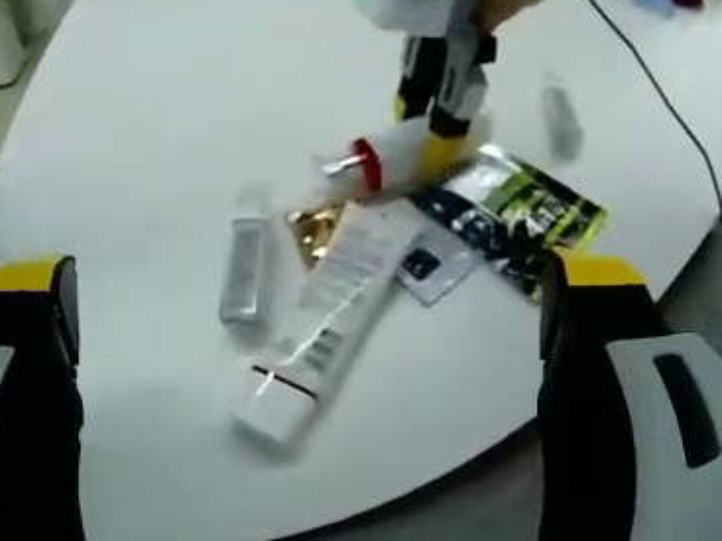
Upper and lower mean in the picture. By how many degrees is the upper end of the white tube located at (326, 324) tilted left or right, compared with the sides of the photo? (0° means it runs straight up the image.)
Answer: right by 30°
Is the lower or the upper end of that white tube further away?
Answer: upper
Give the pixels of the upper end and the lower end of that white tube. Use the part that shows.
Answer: (387, 206) and (257, 435)
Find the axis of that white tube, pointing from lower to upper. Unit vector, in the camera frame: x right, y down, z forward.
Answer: (0.36, -0.74, 0.57)
